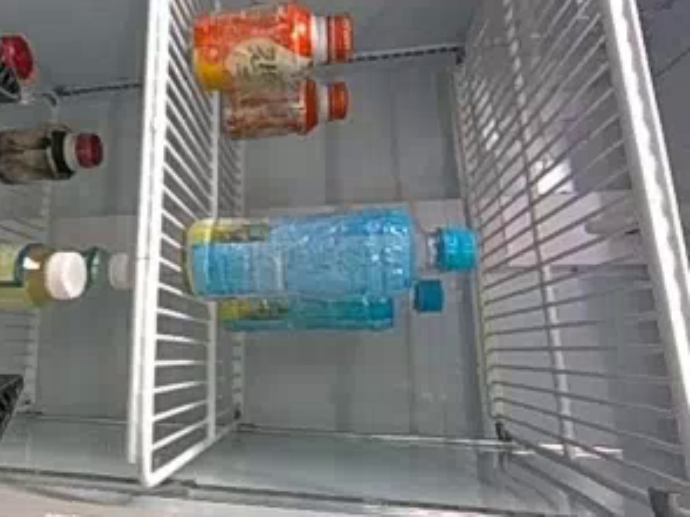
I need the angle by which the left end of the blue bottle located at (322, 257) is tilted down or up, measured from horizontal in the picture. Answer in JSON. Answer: {"direction": "down", "degrees": 3}
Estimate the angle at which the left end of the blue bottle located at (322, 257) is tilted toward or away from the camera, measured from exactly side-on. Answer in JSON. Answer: {"direction": "toward", "degrees": 3}
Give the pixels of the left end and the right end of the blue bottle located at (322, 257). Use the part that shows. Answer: (186, 265) and (476, 248)
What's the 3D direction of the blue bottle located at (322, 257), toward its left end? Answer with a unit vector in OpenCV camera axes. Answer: [-0.99, 0.07, -0.09]
